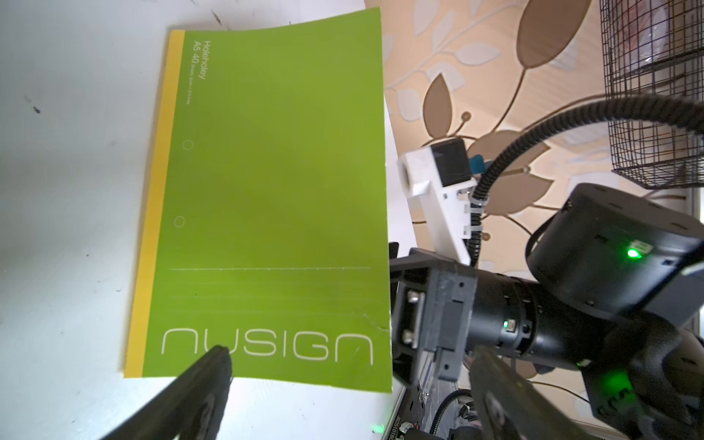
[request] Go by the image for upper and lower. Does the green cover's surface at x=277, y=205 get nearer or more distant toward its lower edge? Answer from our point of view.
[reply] Nearer.
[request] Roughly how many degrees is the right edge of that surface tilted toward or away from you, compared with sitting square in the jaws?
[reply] 8° toward me.
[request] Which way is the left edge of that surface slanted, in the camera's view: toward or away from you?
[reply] Away from me.
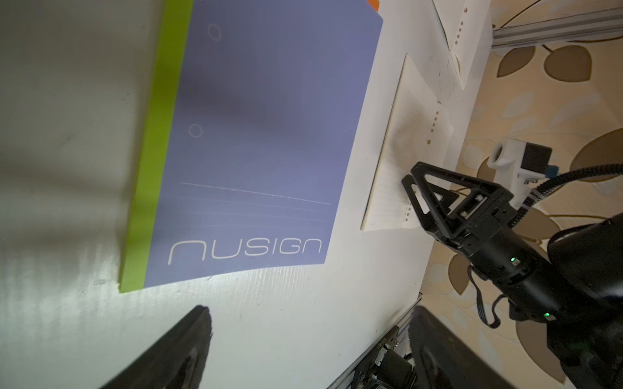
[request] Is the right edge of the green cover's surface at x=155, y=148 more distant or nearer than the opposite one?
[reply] More distant.
